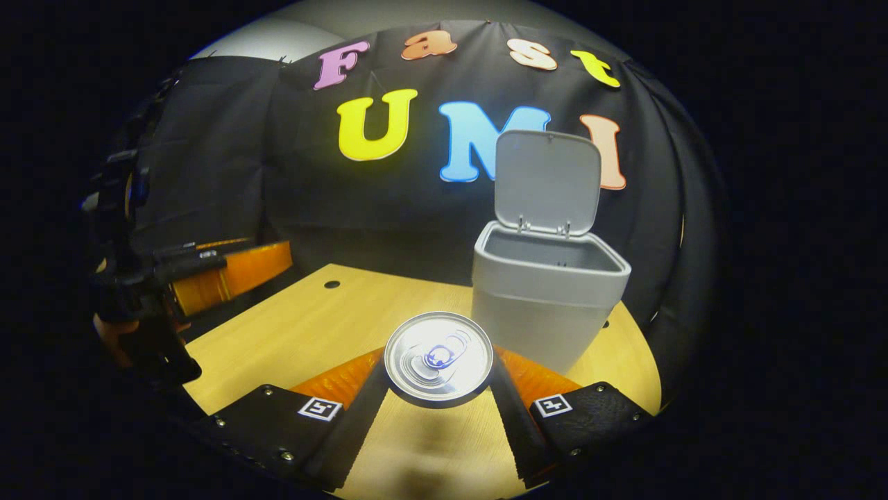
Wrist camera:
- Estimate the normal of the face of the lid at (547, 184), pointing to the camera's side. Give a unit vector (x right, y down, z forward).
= x=-0.19, y=0.44, z=-0.88
